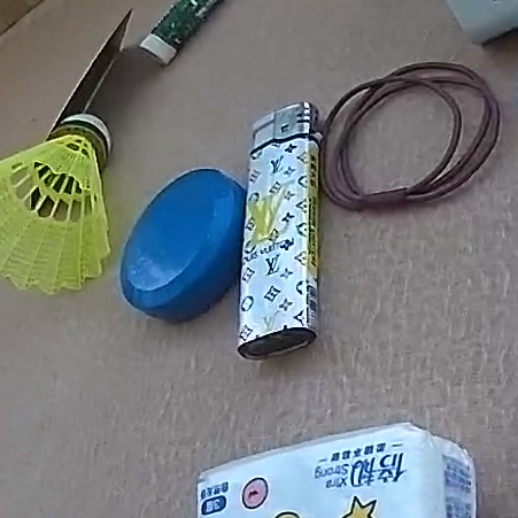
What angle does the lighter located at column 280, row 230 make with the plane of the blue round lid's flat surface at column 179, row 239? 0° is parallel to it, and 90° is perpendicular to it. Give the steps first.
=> Ends: upper column 285, row 101; lower column 278, row 359
Axis, lower to upper (right, down, forward): [0.03, -0.83, 0.56]
Other normal: [-0.62, -0.45, -0.64]
Result: 0 degrees
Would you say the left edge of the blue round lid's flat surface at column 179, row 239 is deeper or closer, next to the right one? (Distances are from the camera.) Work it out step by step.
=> Normal (right, down, forward): [-0.62, -0.45, -0.64]
Result: Deeper
